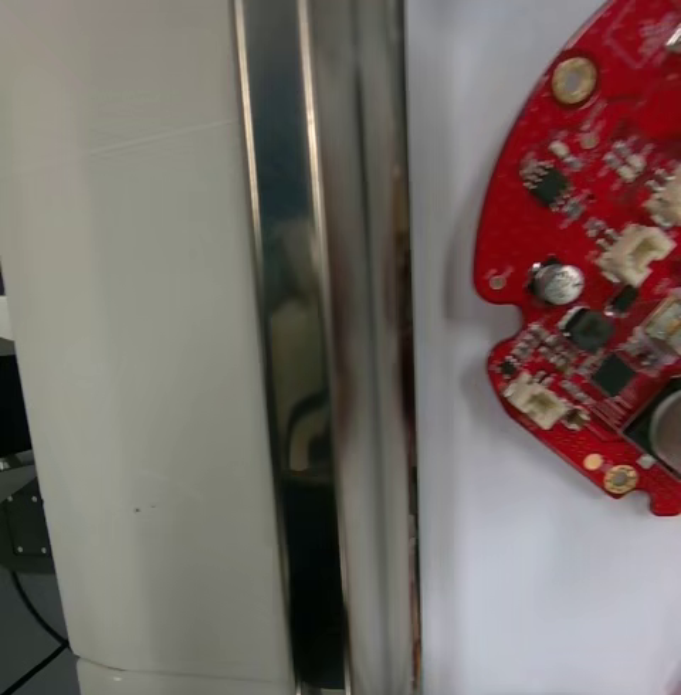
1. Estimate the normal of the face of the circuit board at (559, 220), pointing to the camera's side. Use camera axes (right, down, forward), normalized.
[-0.03, 0.17, -0.99]
